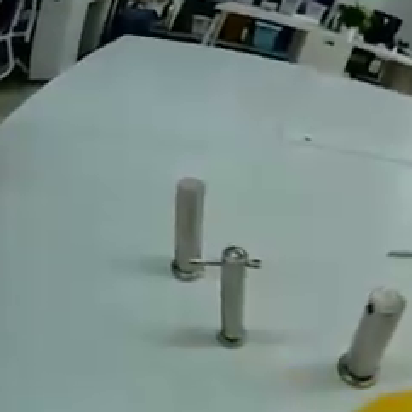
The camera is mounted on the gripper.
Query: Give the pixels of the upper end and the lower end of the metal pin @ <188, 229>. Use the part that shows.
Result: <192, 178> and <187, 280>
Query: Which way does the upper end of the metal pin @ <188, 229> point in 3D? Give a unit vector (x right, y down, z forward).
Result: [0.09, -0.86, -0.49]
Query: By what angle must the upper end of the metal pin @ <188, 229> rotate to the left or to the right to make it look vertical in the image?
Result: turn it 3 deg to the left
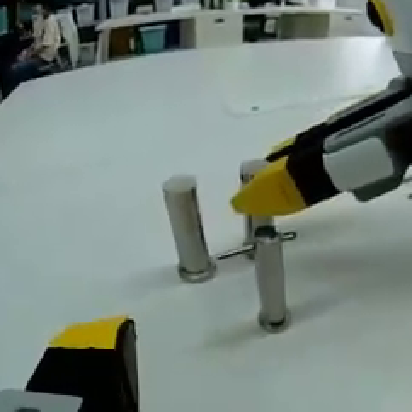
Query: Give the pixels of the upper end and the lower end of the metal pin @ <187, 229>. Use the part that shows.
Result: <176, 175> and <200, 282>
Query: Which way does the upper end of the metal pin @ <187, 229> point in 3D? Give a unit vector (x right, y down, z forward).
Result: [-0.14, -0.84, -0.52]
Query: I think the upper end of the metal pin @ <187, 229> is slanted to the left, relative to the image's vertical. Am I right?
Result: yes
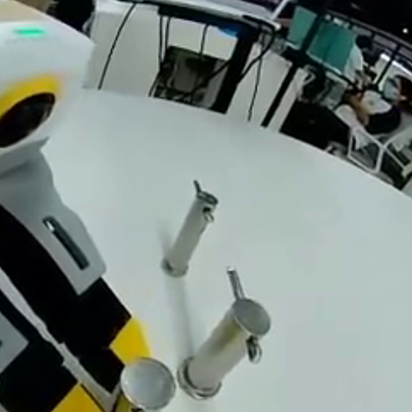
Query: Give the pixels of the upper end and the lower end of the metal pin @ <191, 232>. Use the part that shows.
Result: <212, 189> and <170, 274>
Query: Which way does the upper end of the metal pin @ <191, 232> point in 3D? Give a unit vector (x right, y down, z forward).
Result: [0.39, -0.77, -0.51]
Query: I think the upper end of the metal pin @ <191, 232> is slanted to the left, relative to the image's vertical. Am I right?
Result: no
